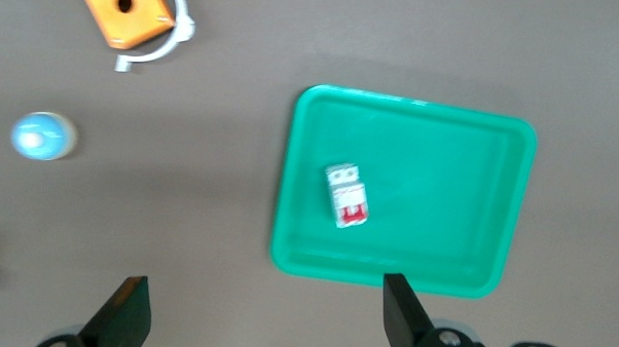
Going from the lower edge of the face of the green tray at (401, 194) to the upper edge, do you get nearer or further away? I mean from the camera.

Nearer.

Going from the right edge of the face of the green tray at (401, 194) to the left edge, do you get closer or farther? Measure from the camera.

Closer.

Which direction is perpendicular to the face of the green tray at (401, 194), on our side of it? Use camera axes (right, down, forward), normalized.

x=0.09, y=0.25, z=-0.96

